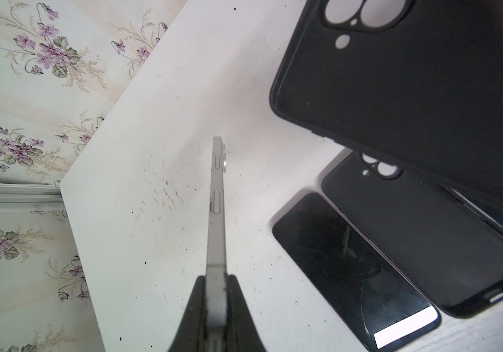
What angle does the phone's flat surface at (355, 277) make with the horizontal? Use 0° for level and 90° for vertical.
2°
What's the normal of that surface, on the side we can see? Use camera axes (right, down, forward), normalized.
x=-0.30, y=-0.07, z=-0.95
